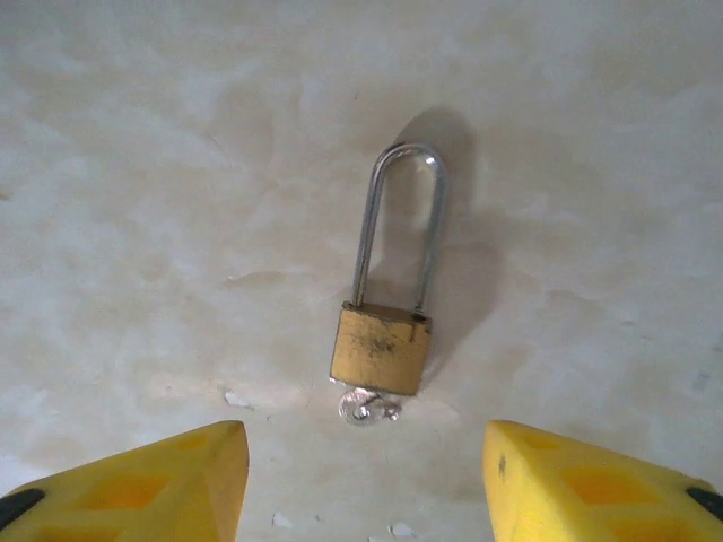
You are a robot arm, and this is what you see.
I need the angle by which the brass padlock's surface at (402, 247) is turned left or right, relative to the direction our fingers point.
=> Left by 4 deg.
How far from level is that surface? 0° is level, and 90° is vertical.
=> 0 deg.
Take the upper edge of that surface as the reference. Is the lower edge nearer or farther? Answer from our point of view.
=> Farther.
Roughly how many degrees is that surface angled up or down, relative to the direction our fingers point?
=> Up by 13 deg.
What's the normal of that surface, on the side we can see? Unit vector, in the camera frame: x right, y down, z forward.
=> x=-0.07, y=0.22, z=-0.97
